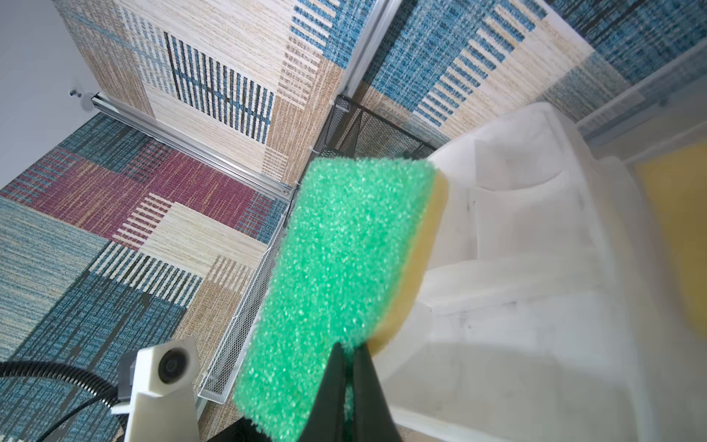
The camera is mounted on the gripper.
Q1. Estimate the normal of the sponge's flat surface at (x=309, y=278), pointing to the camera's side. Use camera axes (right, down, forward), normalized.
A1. [-0.47, -0.36, -0.81]

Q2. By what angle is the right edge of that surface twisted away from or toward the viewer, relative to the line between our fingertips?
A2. 29° toward

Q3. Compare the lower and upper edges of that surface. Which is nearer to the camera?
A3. lower

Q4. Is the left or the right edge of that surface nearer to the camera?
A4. right

